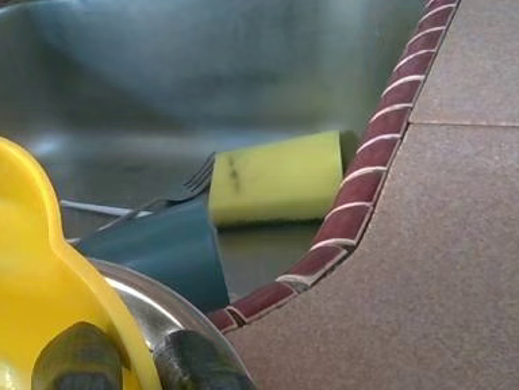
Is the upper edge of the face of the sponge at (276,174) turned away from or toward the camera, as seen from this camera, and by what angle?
Away from the camera by 48 degrees.
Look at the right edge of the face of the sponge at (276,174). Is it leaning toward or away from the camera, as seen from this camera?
Toward the camera.
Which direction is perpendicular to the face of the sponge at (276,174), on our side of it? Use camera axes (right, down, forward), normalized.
x=-0.19, y=-0.71, z=-0.68
